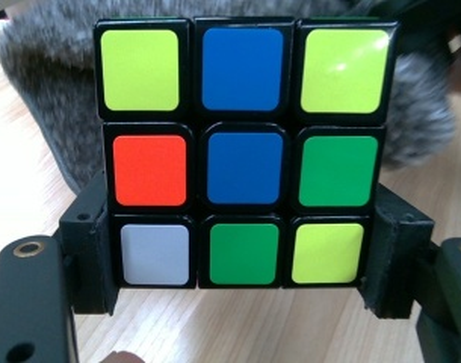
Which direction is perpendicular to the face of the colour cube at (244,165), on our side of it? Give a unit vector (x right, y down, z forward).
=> x=0.08, y=0.29, z=-0.95
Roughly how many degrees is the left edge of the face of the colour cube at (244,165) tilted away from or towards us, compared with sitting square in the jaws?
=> 1° away from us.
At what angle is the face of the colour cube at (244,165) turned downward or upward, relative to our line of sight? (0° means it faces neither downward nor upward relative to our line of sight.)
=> 14° downward.
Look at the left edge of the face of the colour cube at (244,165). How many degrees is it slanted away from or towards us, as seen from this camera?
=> 7° towards us.
